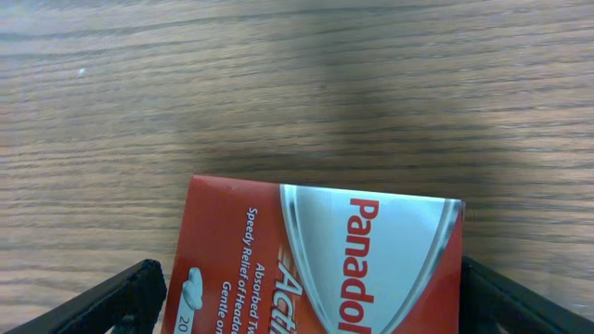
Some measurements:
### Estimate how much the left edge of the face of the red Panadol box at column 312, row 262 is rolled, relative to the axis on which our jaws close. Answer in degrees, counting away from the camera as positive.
10

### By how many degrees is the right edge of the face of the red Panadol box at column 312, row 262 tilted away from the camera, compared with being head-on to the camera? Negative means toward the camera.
-7

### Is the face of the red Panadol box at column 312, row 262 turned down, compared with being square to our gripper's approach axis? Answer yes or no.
no

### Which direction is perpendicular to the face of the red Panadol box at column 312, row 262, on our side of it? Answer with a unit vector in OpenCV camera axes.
(-0.17, -0.15, -0.97)

